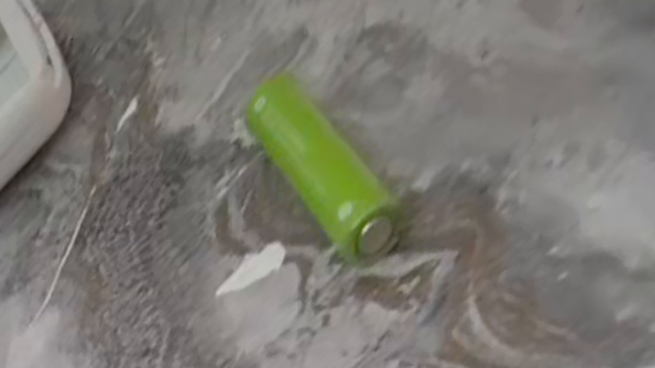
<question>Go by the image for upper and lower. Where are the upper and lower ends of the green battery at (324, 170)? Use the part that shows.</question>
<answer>(256, 89) and (390, 250)</answer>
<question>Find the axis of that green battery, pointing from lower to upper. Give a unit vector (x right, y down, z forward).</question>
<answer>x=-0.47, y=-0.51, z=0.72</answer>
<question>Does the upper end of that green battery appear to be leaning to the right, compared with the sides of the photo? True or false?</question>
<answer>False.</answer>
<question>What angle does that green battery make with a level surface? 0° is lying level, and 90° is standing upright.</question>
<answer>1°.</answer>
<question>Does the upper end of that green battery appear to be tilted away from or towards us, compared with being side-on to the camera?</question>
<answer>Away.</answer>
